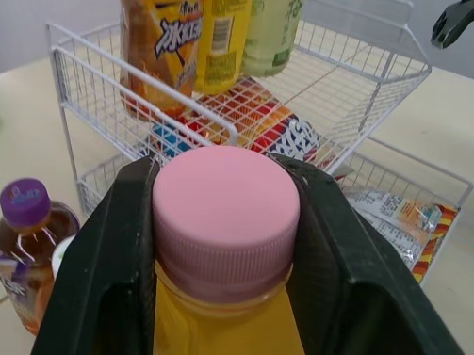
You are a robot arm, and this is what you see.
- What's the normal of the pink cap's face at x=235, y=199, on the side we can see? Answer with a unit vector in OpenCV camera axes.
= x=0.08, y=-0.74, z=-0.66
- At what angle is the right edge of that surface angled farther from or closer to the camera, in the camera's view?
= 6° farther.
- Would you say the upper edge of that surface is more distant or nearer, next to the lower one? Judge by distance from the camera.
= More distant.
